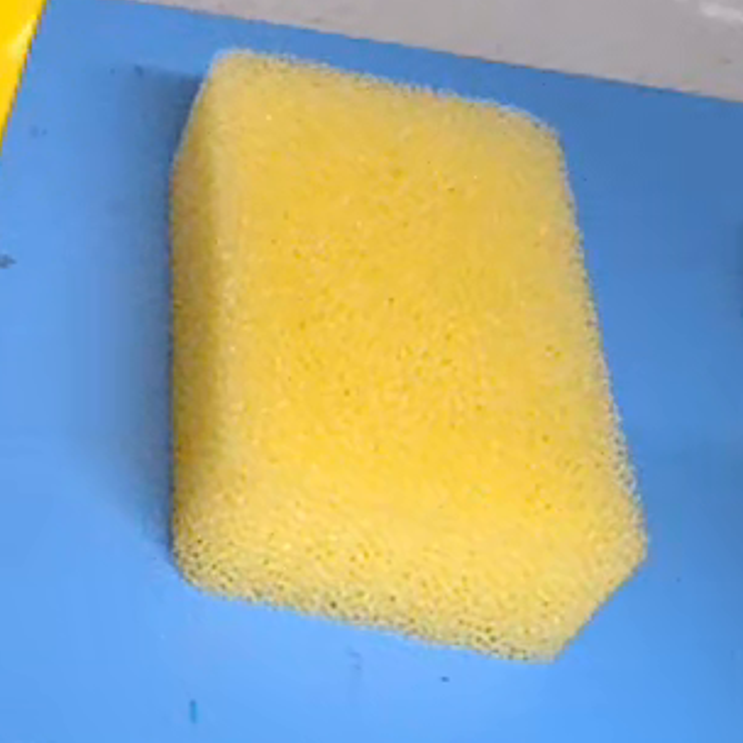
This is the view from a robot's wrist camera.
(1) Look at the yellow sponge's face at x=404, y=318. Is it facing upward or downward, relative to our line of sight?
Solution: up
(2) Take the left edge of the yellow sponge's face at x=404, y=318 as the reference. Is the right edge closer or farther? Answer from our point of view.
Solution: farther
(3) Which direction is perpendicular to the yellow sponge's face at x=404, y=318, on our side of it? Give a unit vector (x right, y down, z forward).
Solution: [0.40, -0.69, -0.61]
